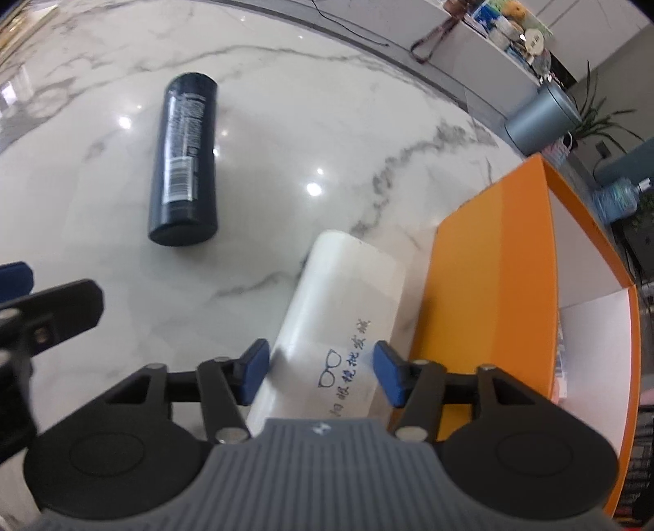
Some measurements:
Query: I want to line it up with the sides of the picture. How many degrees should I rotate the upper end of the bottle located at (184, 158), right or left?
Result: turn it left by 4°
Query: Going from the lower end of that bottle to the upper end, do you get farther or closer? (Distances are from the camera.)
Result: farther
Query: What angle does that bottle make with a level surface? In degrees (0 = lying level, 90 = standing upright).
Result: 0°
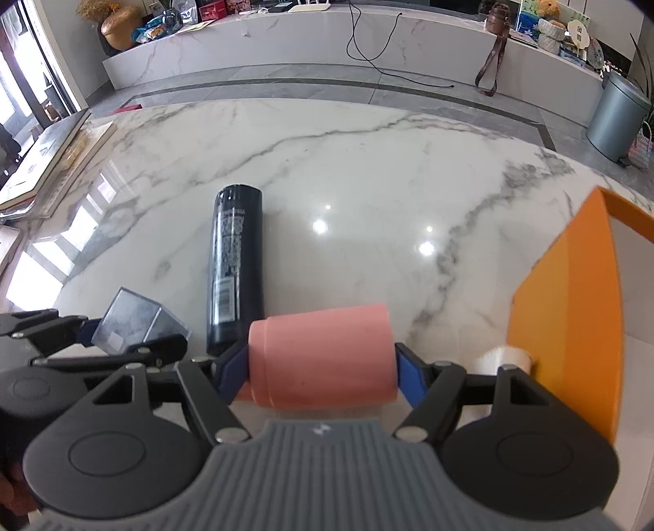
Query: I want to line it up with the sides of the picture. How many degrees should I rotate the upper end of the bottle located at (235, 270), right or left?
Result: turn it left by 2°
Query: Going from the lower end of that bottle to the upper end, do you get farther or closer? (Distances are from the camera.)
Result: farther
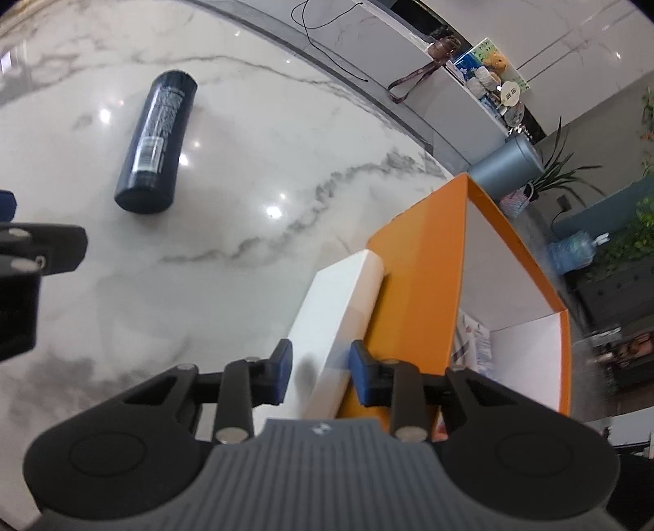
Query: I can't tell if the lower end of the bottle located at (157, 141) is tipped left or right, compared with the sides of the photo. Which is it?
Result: left
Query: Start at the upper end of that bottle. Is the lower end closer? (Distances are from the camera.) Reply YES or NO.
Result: YES
